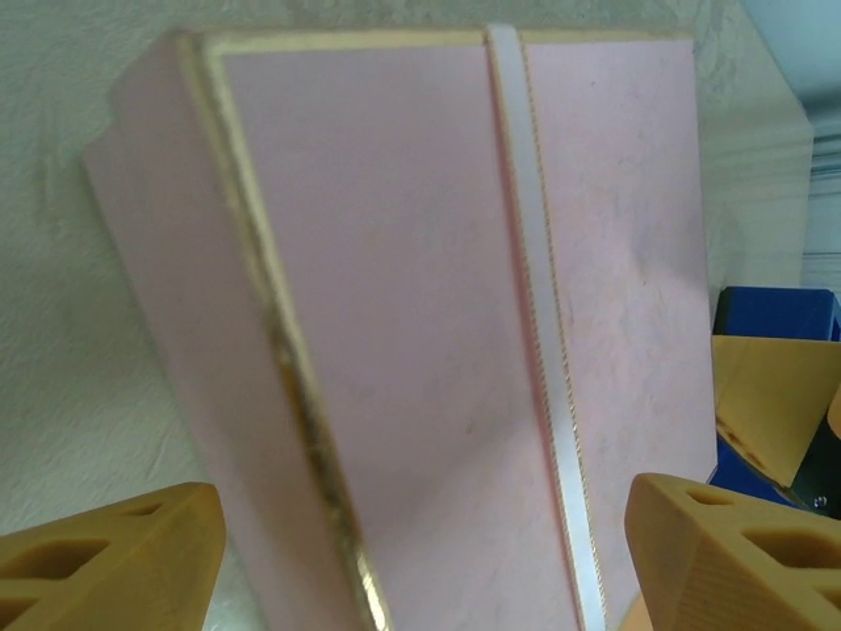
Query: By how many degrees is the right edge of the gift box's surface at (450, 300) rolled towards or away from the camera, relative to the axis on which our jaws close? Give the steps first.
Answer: Normal (right, down, forward): x=0.66, y=0.06, z=-0.75
Line between the fingertips: x=1.00, y=0.01, z=0.00
Result: away by 41°
